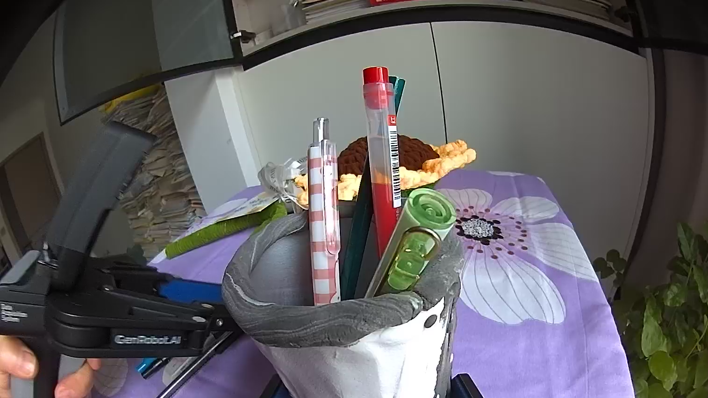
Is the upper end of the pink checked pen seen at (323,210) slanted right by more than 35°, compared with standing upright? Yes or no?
no
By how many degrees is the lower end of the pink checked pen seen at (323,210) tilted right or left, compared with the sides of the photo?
2° right
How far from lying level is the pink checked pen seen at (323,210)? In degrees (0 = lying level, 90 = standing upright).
62°
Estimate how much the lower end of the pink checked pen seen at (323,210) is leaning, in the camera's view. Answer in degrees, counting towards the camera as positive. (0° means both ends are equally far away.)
4
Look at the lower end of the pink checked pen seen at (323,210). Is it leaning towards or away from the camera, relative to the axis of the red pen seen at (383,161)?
towards the camera
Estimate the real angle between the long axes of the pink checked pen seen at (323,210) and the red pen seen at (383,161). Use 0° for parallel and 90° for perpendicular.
16°
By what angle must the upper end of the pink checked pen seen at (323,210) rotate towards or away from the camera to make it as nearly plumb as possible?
turn it 25° towards the camera
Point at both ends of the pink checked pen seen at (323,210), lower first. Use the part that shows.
(327,304) and (322,117)
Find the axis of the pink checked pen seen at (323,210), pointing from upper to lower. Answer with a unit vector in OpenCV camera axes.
(0.03, 0.99, -0.11)
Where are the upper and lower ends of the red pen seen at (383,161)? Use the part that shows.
(377,66) and (387,257)
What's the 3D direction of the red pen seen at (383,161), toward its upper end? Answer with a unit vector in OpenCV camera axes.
(-0.08, -0.98, -0.16)
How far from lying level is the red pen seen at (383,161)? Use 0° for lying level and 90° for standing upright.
77°
